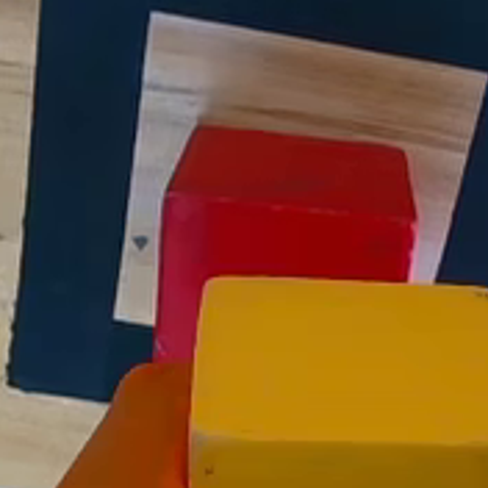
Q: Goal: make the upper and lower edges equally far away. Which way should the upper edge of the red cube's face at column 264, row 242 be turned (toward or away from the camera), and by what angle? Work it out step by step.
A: Normal (right, down, forward): (-0.05, 0.35, -0.93)
Result: turn it 21 degrees away from the camera
